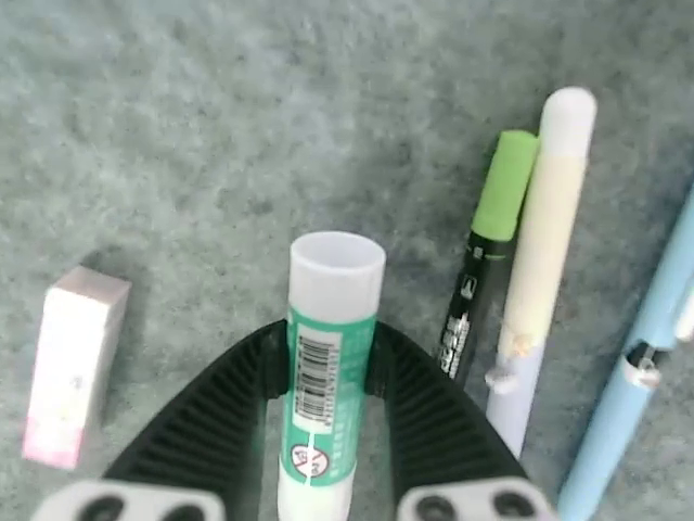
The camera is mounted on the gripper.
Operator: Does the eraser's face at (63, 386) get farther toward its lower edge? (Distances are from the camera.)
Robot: Yes
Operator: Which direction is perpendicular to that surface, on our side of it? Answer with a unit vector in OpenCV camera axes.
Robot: [0.01, 0.36, -0.93]
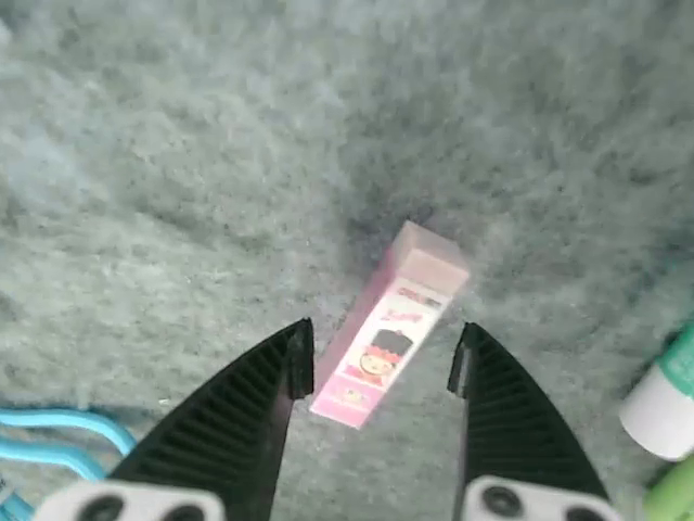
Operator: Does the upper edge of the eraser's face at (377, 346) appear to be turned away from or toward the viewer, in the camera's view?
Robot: Toward
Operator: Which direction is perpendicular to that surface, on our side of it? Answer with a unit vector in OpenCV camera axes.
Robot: [-0.05, 0.51, -0.86]
